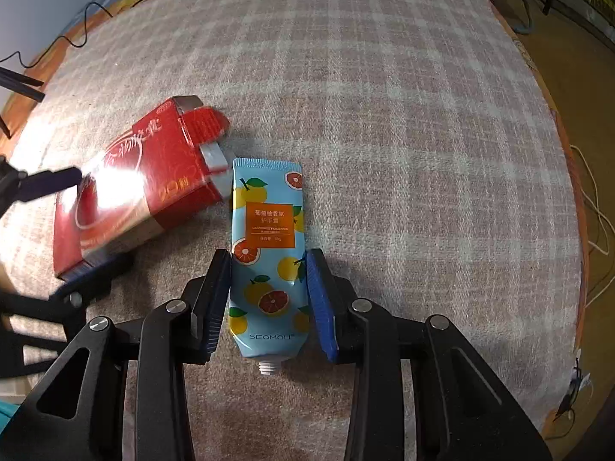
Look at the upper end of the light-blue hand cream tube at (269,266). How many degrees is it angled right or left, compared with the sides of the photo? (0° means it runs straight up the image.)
right by 1 degree
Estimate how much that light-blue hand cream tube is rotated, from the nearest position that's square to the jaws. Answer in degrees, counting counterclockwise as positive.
-1
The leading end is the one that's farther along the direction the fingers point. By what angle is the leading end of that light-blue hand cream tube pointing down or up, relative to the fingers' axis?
up by 51 degrees
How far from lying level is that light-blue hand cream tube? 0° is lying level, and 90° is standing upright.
3 degrees
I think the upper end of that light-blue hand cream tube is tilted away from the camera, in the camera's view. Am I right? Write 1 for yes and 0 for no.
1
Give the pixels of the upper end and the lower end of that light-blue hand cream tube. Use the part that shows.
(271,157) and (268,374)
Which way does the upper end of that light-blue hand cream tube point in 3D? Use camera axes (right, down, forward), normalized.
[-0.04, -0.96, 0.26]
